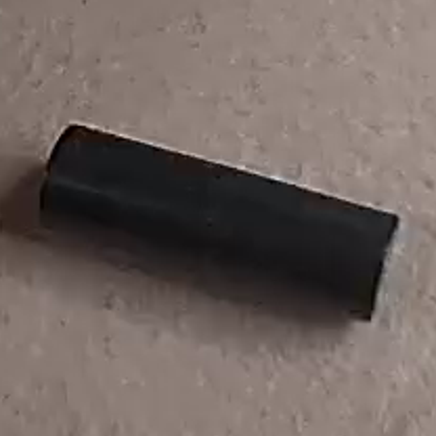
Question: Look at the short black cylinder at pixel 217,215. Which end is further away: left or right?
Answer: the left end

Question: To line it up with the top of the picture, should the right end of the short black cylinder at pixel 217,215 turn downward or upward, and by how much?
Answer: turn it 17° upward

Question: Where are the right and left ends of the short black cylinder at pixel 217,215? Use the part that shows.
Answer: 387,265 and 46,163

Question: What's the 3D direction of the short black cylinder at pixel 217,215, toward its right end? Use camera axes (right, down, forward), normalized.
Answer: x=0.94, y=0.28, z=-0.17

